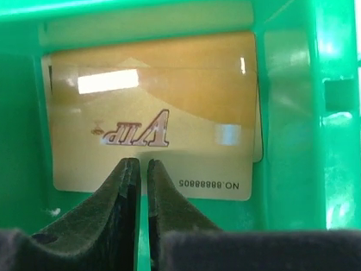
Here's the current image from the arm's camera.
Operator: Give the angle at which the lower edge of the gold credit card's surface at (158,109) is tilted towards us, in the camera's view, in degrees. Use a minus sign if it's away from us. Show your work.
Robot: Normal (right, down, forward): (-0.08, 0.20, -0.98)
Result: -8
